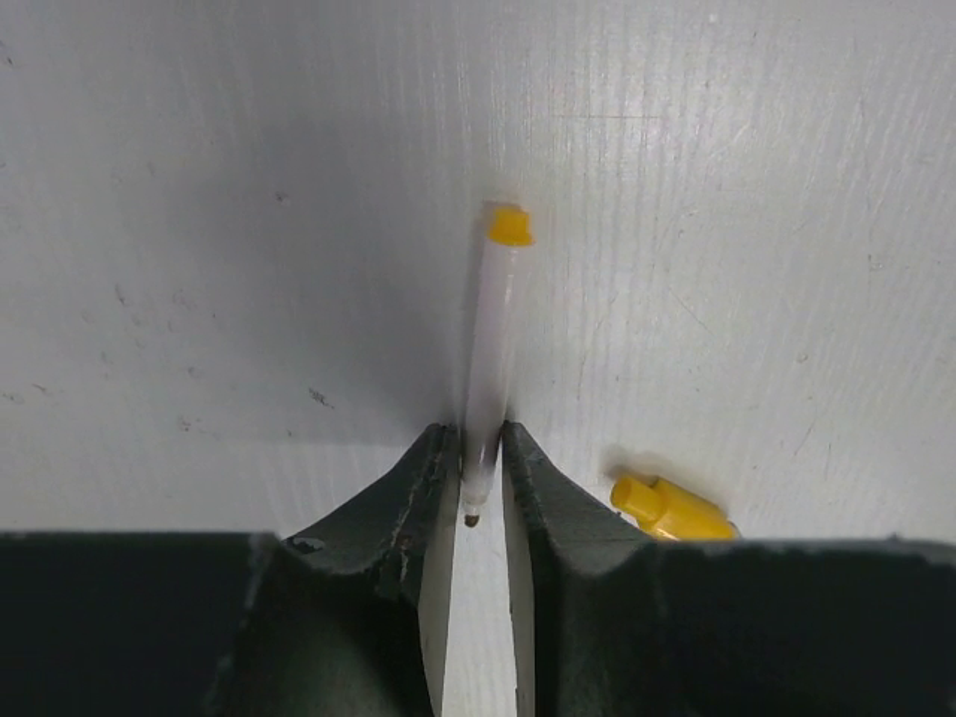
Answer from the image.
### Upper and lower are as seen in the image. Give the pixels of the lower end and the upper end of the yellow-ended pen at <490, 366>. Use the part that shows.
<471, 526> and <508, 205>

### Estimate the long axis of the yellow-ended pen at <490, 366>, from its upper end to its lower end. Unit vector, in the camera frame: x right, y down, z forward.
x=-0.09, y=0.88, z=0.46

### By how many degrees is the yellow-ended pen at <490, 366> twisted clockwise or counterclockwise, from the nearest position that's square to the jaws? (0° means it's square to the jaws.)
clockwise by 6 degrees

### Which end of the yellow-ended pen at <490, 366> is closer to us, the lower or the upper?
the upper end

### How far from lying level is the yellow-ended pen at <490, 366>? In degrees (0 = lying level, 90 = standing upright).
2 degrees

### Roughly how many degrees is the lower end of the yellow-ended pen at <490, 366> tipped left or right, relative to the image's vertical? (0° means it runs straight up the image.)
left by 6 degrees

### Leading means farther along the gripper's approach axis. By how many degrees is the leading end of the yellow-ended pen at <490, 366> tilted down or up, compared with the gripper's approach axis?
up by 68 degrees

